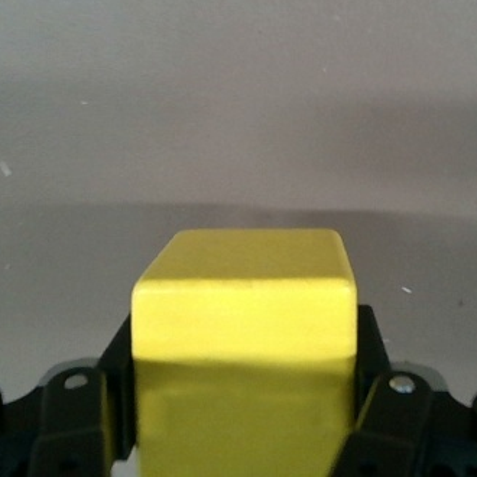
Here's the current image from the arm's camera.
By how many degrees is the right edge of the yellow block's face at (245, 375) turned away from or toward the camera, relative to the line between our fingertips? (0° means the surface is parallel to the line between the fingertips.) 1° away from the camera
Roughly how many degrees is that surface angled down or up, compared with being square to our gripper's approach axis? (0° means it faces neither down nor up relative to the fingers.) 5° up
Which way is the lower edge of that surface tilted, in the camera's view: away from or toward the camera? away from the camera
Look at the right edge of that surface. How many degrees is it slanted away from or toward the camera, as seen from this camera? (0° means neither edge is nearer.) 3° toward the camera
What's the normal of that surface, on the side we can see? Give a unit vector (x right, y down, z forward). (-0.07, 0.21, -0.97)
